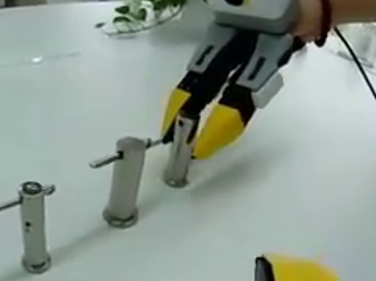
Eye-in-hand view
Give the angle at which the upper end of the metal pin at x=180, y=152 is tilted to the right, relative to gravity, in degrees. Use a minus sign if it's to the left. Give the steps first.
Ends: upper x=187, y=116; lower x=173, y=187
Axis, lower to upper (right, down, forward): (0.18, -0.92, -0.36)
Up: (0.19, -0.86, -0.47)
Result: -1
